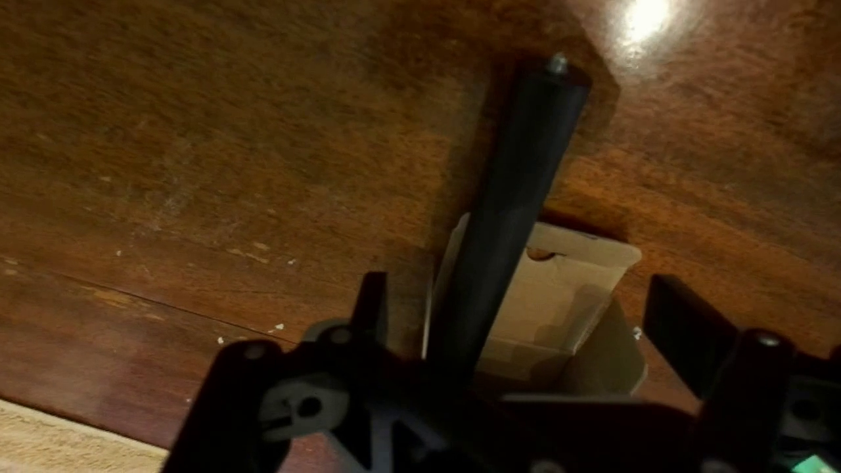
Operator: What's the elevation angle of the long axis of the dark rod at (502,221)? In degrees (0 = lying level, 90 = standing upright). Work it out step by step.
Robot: Ends: upper (566,56); lower (442,375)
Axis, lower to upper (right, down, forward): x=0.22, y=-0.79, z=-0.57
Up: x=-0.06, y=0.61, z=-0.79
Result: 3°
